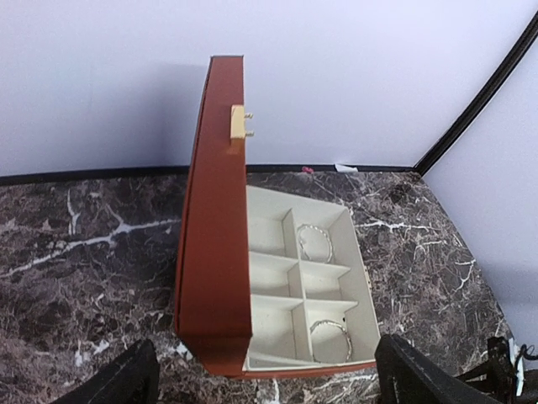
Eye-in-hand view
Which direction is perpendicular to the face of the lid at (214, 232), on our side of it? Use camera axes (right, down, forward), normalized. (0.11, -0.63, -0.77)
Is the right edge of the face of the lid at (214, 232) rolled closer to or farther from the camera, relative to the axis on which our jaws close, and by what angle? 6° farther from the camera
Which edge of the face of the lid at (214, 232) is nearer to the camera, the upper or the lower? the lower edge
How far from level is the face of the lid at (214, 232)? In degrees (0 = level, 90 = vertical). 16°
